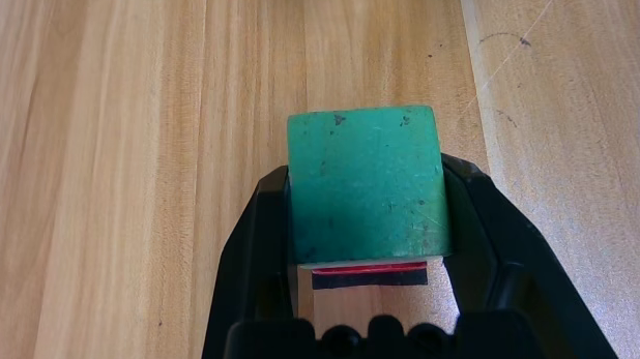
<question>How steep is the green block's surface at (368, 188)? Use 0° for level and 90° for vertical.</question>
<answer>7 deg.</answer>
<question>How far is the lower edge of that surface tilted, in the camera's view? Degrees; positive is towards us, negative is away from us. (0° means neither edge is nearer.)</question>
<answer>11</answer>
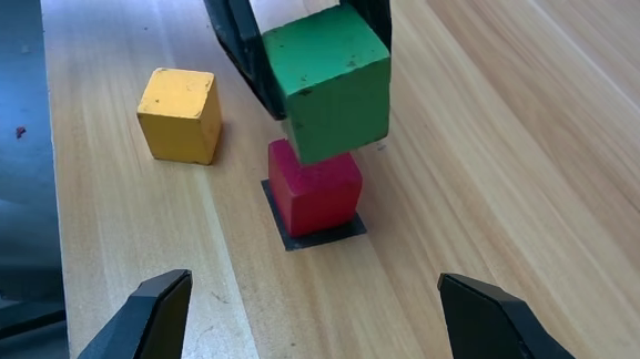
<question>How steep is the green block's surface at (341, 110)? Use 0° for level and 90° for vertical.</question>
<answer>85 deg.</answer>
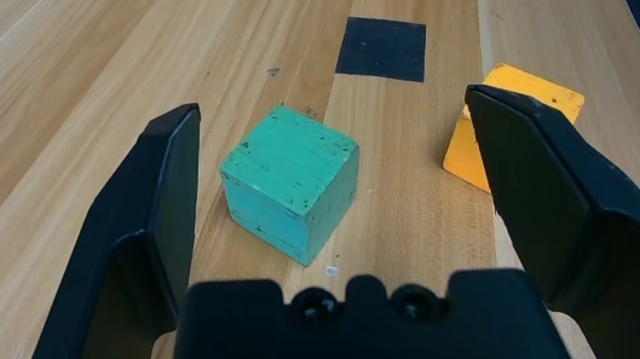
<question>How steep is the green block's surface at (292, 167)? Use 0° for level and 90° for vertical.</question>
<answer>1 deg.</answer>
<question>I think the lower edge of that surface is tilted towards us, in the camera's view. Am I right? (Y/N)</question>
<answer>Y</answer>
